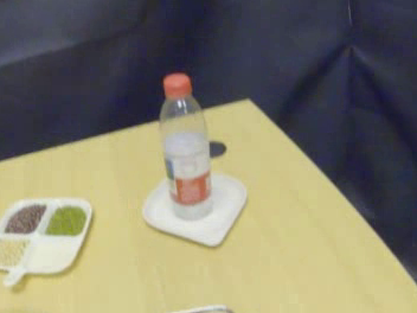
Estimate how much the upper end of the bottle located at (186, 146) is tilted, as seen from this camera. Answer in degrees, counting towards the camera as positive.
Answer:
22
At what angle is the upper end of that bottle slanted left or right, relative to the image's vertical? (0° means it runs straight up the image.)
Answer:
left by 8 degrees
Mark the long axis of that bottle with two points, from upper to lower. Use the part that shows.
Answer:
(175, 73) and (194, 219)
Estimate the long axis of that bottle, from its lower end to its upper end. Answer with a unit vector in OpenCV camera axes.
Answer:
(-0.08, -0.91, -0.40)
